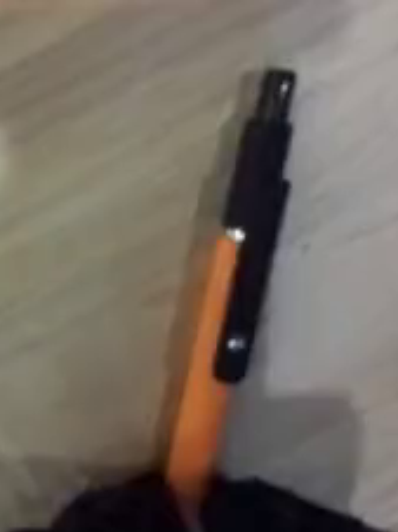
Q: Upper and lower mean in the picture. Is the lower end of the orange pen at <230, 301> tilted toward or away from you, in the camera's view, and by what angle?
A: away by 8 degrees
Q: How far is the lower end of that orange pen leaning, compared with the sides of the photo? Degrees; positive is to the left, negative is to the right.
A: 14
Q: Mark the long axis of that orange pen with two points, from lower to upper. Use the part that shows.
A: <179, 508> and <286, 71>
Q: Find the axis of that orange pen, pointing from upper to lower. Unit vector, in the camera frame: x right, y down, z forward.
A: x=-0.20, y=0.98, z=0.09
